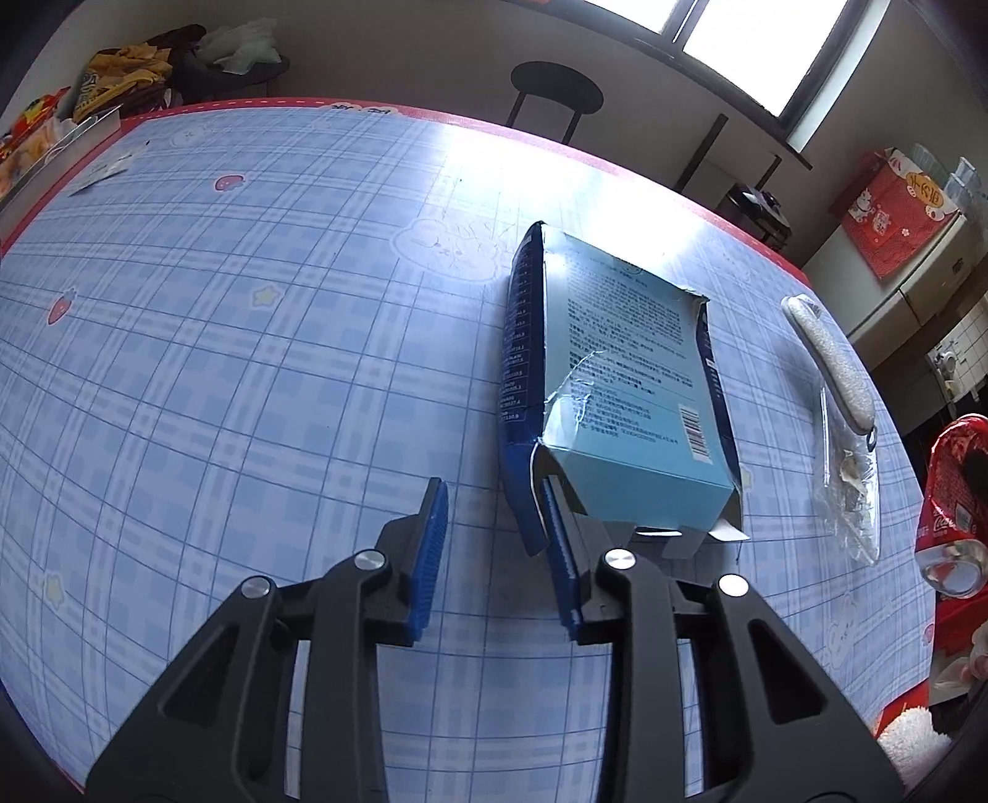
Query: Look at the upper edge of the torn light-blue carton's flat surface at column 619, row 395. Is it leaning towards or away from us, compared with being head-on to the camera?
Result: Away
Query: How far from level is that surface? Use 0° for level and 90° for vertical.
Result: 7 degrees
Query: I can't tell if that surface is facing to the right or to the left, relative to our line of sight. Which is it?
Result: Right
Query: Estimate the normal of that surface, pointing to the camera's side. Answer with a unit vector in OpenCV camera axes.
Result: [0.38, -0.48, -0.79]
